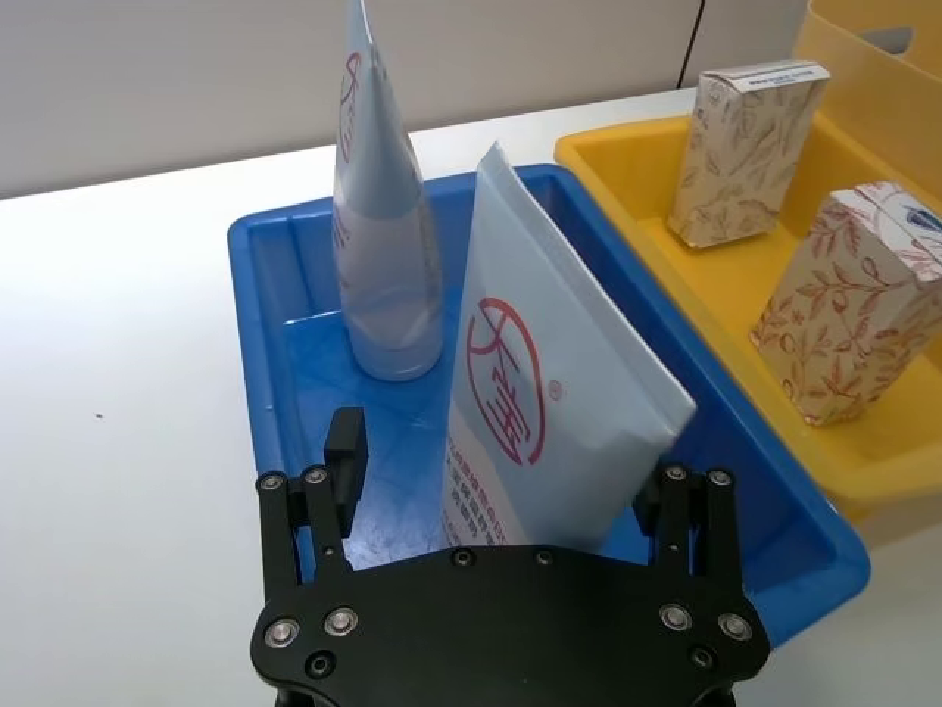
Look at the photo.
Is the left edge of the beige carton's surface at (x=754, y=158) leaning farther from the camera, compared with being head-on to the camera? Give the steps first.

Normal (right, down, forward): (0.34, 0.64, -0.69)
Result: no

